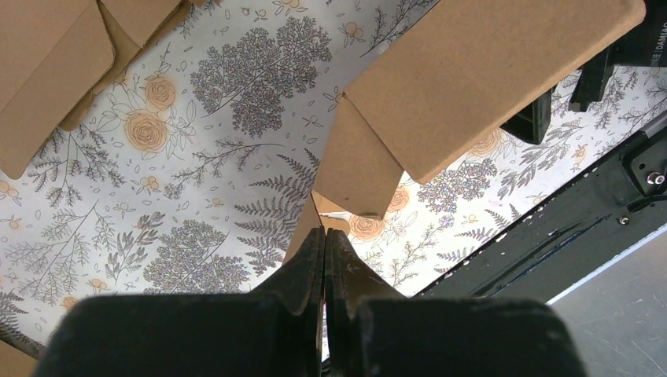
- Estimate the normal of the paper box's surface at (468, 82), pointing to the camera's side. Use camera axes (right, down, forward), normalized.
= [-0.43, -0.01, -0.90]
